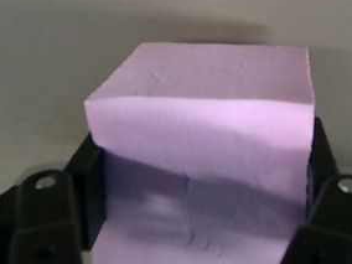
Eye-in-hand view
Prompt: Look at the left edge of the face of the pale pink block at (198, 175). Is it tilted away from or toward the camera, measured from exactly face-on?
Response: away

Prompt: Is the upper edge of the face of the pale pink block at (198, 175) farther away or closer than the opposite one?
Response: closer

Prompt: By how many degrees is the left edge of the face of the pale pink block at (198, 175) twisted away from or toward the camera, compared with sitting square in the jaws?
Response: away by 3 degrees

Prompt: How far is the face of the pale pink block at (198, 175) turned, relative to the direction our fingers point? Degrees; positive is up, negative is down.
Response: -3

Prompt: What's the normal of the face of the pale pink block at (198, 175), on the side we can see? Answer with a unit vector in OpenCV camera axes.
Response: [-0.17, 0.44, -0.88]

